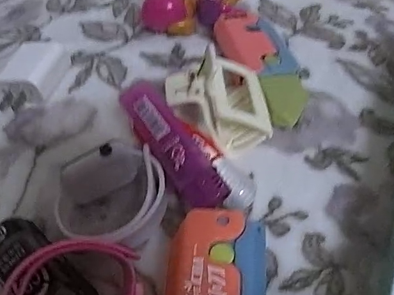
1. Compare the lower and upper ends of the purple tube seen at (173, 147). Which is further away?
The upper end
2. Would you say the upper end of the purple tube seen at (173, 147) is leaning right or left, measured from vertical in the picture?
Left
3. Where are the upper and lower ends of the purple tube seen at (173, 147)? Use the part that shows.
(130, 86) and (215, 208)
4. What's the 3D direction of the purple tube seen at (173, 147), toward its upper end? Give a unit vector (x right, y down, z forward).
(-0.51, -0.74, 0.44)
